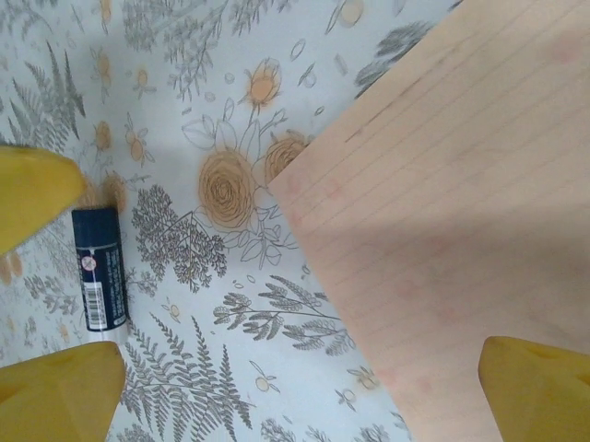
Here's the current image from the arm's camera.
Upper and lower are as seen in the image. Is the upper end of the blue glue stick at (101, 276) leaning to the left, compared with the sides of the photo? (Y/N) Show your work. Ends: upper (91, 207); lower (112, 346)
Result: Y
